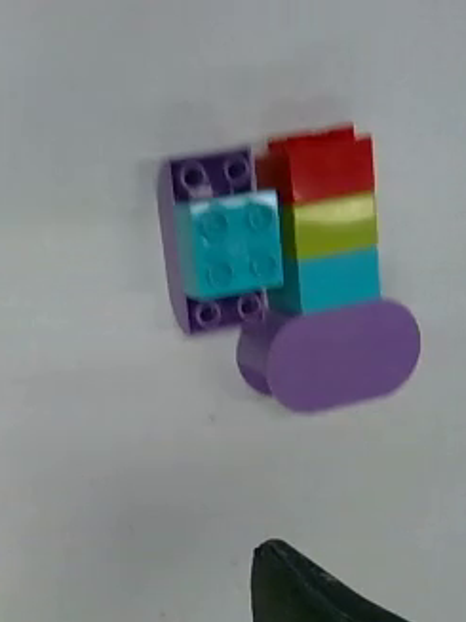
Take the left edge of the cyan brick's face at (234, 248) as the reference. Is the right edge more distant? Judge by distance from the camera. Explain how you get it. Normal (right, down, forward): x=0.37, y=0.13, z=-0.92
Result: Yes
